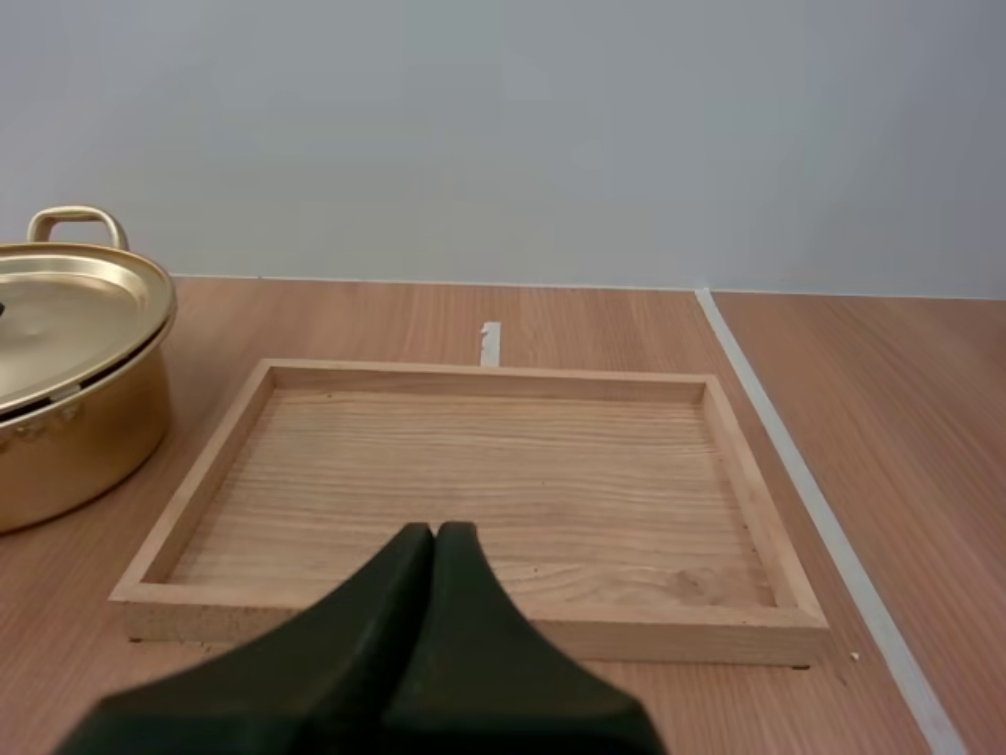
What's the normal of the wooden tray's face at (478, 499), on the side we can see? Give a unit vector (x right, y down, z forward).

[0.02, -0.81, -0.58]

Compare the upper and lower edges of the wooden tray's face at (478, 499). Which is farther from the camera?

Upper.

